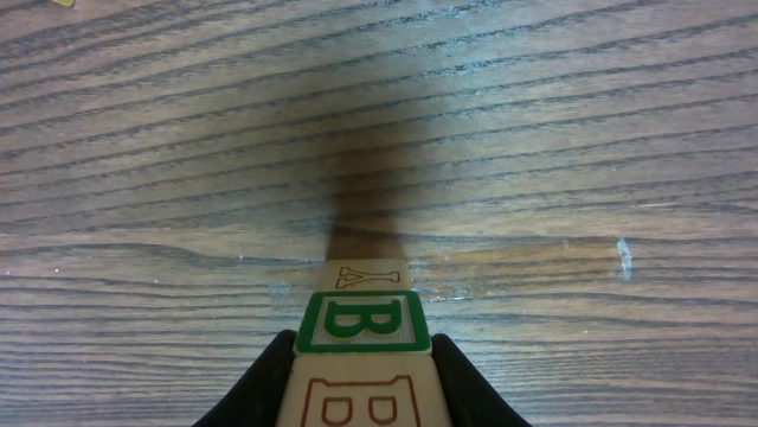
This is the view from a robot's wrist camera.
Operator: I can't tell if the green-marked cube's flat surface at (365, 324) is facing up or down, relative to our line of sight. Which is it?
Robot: Up.
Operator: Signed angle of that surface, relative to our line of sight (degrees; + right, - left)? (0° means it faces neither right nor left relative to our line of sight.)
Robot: 2
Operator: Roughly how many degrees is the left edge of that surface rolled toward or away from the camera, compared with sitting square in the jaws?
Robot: 1° toward.
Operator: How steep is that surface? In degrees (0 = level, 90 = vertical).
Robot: 85°.
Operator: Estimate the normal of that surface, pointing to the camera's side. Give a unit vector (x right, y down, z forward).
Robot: [0.03, -0.95, -0.32]
